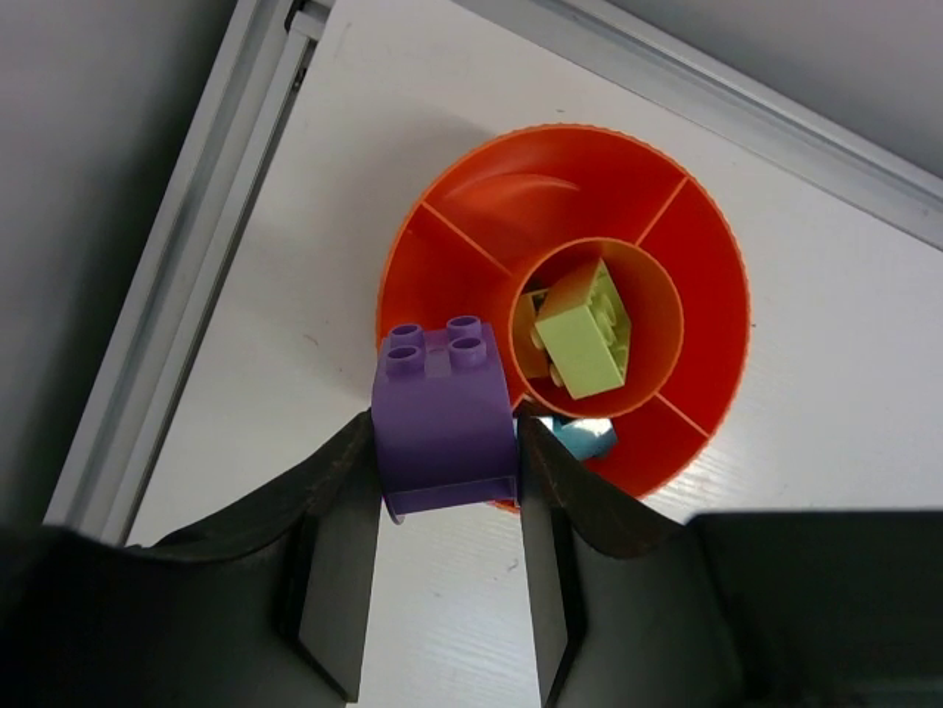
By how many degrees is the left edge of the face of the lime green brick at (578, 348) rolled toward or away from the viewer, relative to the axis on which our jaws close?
Away by 12 degrees.
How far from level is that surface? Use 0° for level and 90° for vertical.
30 degrees.
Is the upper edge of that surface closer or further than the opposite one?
Closer.
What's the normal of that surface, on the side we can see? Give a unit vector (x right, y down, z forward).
[-0.21, 0.42, -0.88]
